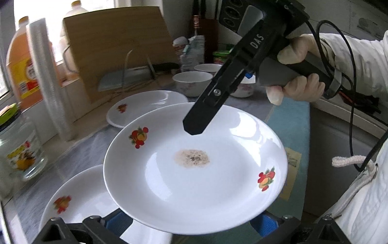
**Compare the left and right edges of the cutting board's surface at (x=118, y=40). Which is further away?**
Right

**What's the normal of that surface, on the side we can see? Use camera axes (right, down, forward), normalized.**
[0.78, -0.05, -0.62]

